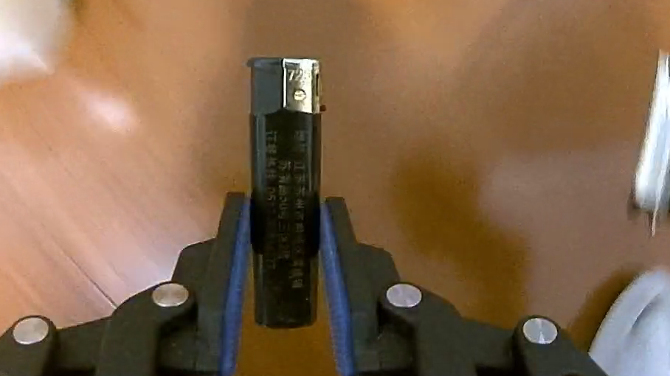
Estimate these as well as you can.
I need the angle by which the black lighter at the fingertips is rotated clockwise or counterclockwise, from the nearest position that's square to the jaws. 1 degree counterclockwise.
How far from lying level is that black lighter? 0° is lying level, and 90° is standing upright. 11 degrees.
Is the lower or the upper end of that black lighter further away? The lower end.
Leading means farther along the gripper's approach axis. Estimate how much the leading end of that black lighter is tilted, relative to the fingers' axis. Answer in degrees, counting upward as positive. 73
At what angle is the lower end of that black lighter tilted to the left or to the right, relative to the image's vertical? 1 degree to the right.
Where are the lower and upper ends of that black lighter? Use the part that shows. (287,329) and (283,57)
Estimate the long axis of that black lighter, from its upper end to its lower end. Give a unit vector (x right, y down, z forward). [0.01, 0.98, 0.18]
